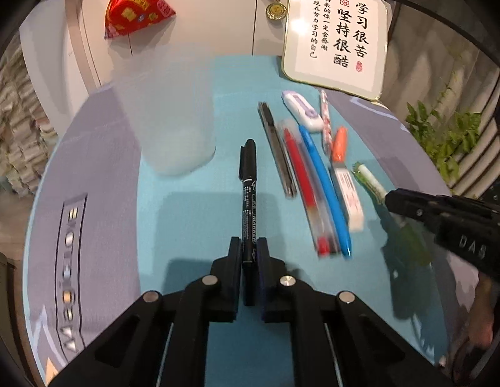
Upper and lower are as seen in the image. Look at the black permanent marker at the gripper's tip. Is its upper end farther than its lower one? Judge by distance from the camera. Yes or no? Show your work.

Ends: upper (247, 139); lower (251, 306)
Axis, lower to upper (right, down, forward): x=-0.02, y=-0.82, z=0.57
Result: yes

